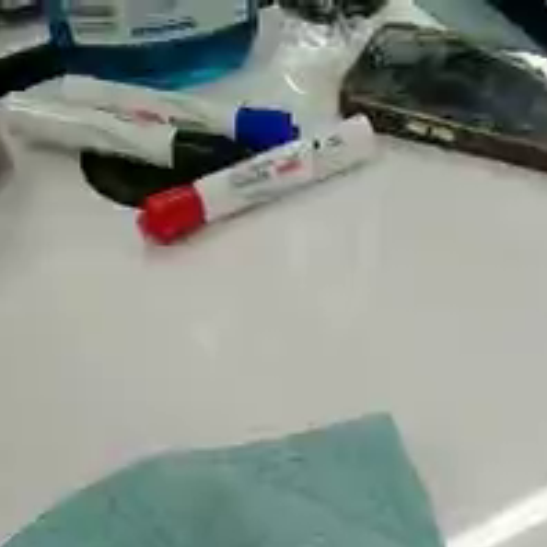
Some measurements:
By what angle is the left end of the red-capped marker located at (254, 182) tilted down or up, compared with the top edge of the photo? down by 21 deg
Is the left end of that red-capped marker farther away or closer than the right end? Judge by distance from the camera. closer
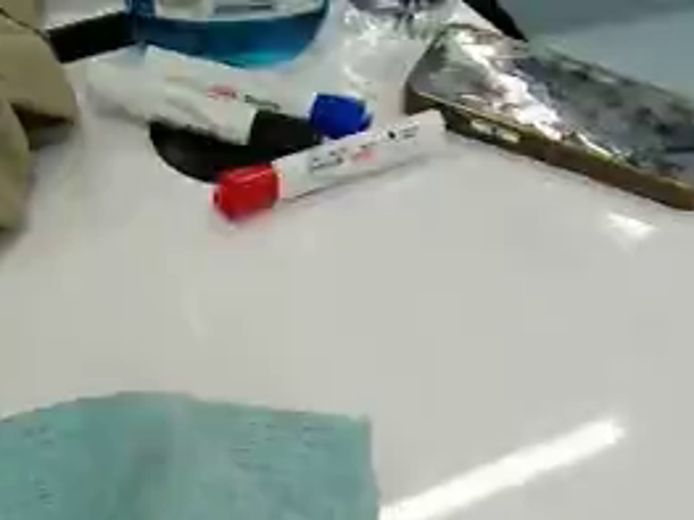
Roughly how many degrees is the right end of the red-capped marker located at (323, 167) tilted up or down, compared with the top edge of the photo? up by 17 deg
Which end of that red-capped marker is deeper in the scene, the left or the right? right
